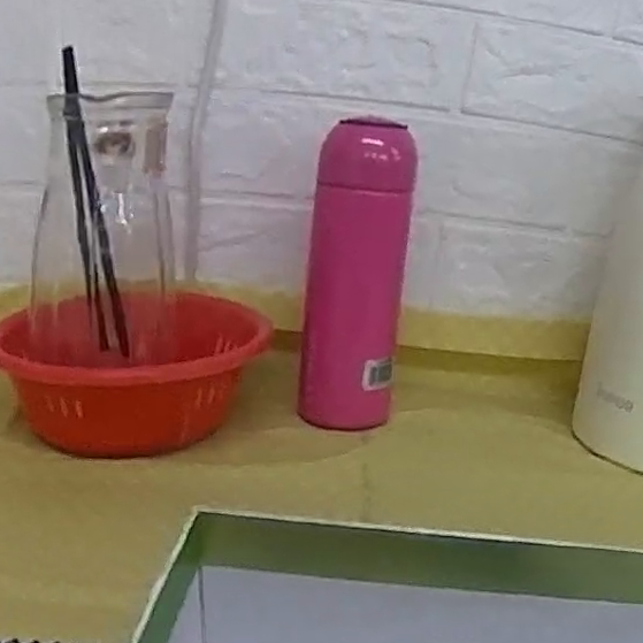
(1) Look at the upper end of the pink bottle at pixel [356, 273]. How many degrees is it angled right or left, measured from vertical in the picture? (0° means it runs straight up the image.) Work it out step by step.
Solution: Ends: upper [377, 118]; lower [339, 429]
Result: Right by 7°
